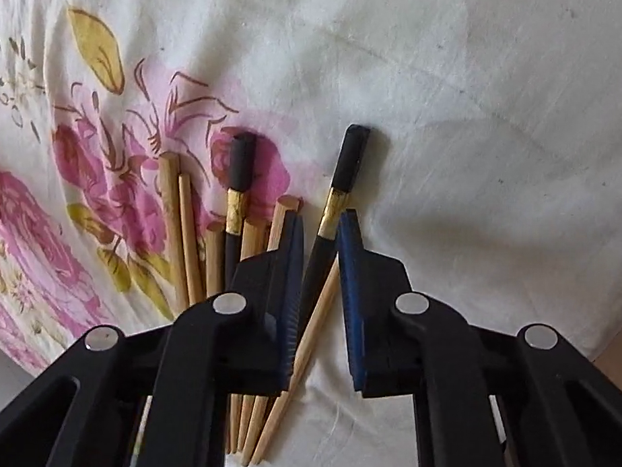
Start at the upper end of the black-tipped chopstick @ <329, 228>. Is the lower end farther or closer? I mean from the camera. Farther
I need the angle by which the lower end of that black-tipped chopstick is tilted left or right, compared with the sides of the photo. Left by 16 deg
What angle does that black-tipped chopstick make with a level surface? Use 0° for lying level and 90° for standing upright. 0 deg
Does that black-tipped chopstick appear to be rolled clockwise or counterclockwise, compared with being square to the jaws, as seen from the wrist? Clockwise
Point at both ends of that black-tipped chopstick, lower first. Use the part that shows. <298, 331> and <358, 124>
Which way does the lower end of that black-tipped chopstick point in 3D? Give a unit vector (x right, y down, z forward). (-0.20, 0.76, 0.62)
